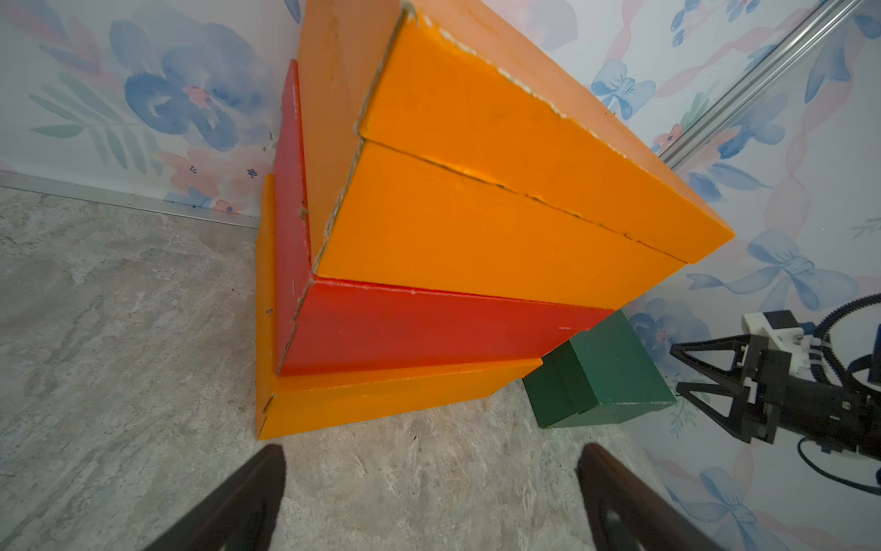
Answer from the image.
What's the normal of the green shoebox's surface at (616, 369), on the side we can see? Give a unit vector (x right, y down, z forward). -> x=0.52, y=-0.60, z=-0.61
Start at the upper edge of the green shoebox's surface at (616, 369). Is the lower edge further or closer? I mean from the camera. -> closer
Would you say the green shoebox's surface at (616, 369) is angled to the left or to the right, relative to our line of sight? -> to the right
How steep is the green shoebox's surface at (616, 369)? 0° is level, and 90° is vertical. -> 0°
